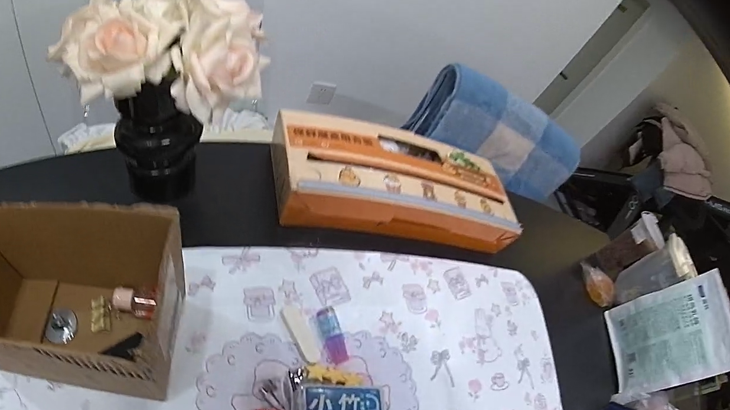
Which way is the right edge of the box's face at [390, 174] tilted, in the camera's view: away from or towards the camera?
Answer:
Away.
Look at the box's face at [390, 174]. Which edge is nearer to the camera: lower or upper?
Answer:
Lower.
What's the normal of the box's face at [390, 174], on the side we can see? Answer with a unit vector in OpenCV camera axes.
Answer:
x=0.40, y=-0.59, z=-0.70
